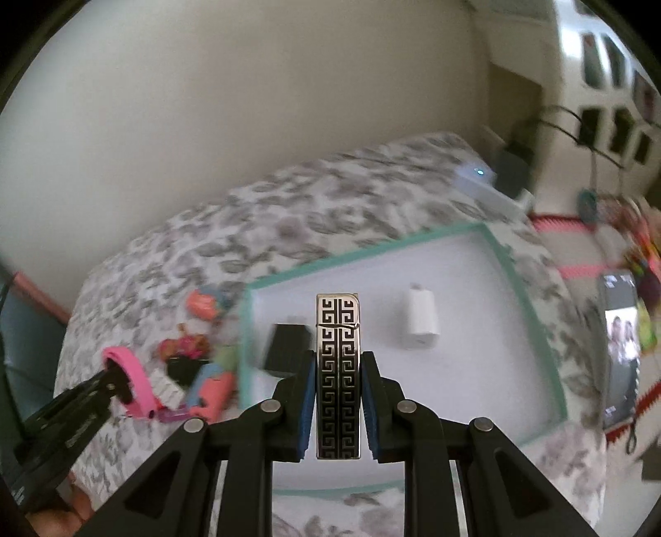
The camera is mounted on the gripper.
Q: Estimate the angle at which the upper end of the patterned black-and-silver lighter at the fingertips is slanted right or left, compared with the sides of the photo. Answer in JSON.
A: {"direction": "none", "degrees": 0}
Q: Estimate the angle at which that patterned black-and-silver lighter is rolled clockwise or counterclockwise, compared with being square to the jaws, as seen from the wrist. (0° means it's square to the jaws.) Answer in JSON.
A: {"direction": "none", "degrees": 0}
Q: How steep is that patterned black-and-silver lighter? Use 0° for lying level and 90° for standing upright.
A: 13 deg.
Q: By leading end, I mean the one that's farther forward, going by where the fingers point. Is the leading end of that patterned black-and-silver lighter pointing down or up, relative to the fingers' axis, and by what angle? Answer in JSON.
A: {"direction": "up", "degrees": 58}
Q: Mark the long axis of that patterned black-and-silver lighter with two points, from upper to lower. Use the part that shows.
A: <339, 293> and <339, 460>
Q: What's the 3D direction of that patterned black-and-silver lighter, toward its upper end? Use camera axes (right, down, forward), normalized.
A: (0.01, -0.93, 0.38)
